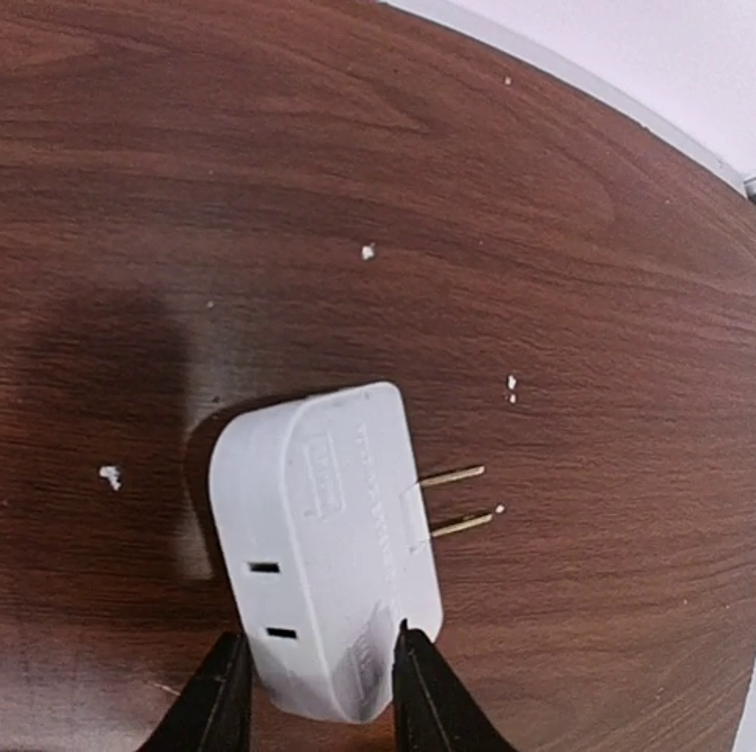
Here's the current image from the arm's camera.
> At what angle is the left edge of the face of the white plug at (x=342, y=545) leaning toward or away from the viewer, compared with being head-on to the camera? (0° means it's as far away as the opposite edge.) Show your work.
Normal (right, down, forward): [0.78, -0.23, -0.58]
Result: Toward the viewer by 48 degrees
